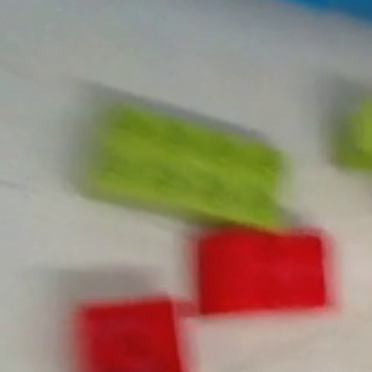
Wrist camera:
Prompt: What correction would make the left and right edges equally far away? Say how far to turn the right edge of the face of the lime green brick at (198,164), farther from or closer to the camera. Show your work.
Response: Normal (right, down, forward): [0.22, -0.17, -0.96]
Result: turn it closer to the camera by 14 degrees

